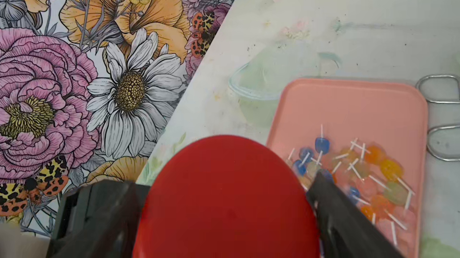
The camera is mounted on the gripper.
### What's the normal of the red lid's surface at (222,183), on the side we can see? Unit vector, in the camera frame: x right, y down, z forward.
(0.11, -0.44, -0.89)

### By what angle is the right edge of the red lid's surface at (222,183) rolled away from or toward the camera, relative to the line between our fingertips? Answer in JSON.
{"direction": "away", "degrees": 6}

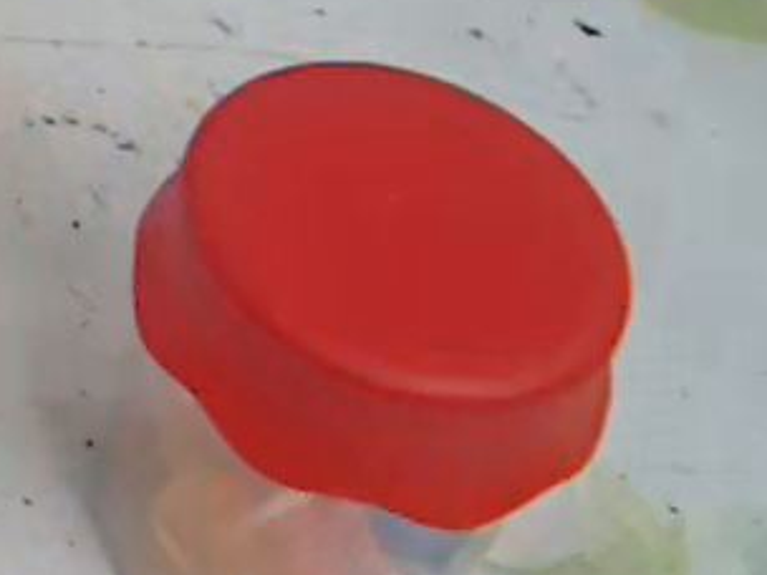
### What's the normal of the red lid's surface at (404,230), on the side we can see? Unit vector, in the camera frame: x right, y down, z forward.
(0.27, -0.56, -0.79)

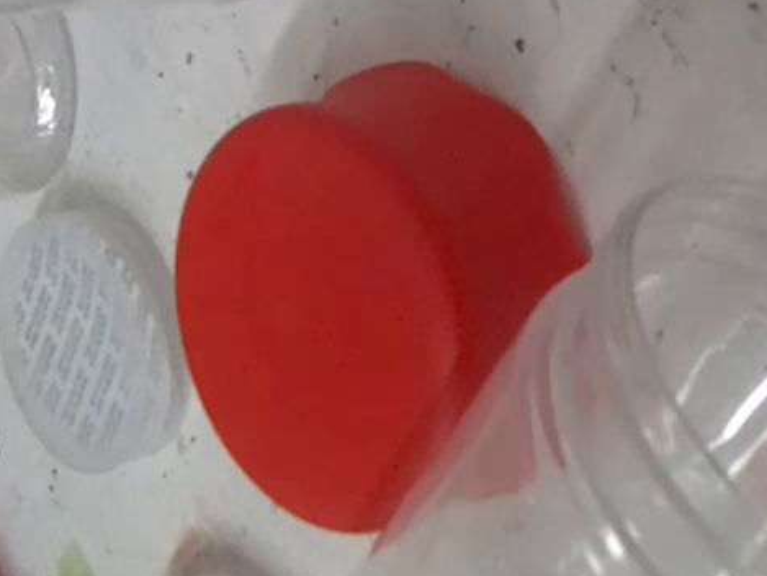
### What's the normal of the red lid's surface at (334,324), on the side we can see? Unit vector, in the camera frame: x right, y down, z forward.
(-0.68, 0.26, -0.68)

